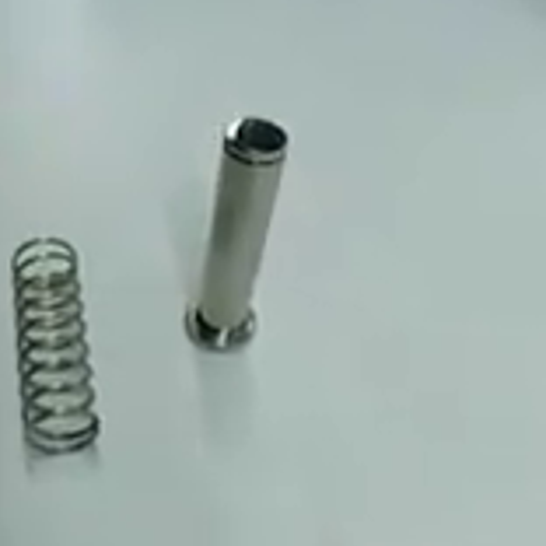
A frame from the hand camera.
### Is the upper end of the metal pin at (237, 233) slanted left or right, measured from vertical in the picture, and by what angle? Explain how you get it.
Ends: upper (260, 119); lower (213, 349)
Result: right by 12°

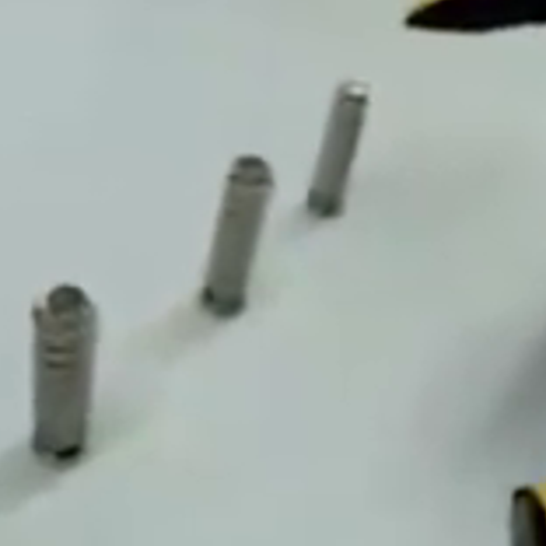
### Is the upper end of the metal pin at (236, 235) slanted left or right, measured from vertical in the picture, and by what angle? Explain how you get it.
Ends: upper (255, 156); lower (217, 313)
Result: right by 13°

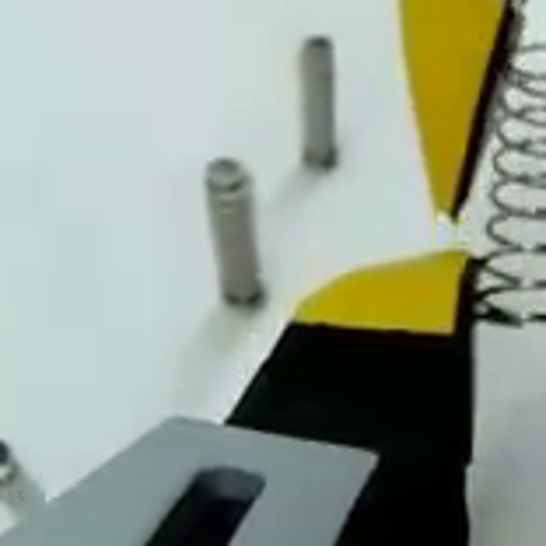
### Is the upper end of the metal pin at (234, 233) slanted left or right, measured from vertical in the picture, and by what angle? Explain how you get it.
Ends: upper (225, 159); lower (245, 306)
Result: left by 8°

